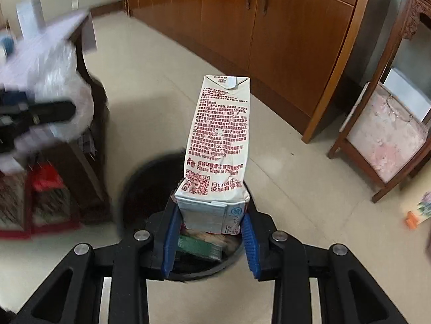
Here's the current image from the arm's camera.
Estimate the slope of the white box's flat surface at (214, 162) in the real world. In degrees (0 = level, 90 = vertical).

9°

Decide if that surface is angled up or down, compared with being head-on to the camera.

up

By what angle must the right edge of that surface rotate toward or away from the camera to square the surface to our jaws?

turn it away from the camera by 2°

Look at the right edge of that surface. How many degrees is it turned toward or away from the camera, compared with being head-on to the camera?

0°

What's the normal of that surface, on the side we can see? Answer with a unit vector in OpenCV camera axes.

x=0.00, y=-0.47, z=-0.88

